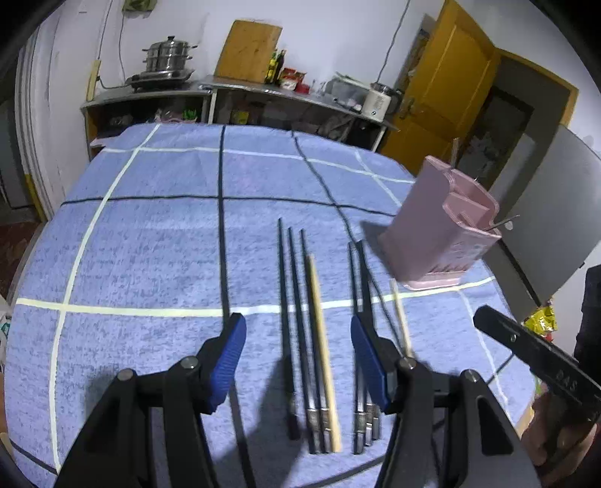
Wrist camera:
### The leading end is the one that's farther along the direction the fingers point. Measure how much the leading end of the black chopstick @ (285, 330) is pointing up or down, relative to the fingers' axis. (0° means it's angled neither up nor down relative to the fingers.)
Up by 34 degrees

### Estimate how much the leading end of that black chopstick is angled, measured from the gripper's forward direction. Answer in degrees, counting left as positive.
5

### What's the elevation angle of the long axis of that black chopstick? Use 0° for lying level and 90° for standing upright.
0 degrees

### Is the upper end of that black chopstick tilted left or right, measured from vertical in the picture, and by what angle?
Left by 4 degrees

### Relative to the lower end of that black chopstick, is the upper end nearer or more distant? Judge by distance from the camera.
More distant

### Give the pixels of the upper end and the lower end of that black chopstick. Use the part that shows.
(279, 218) and (293, 439)

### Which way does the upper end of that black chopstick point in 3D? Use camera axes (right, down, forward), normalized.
(-0.09, -0.72, 0.69)

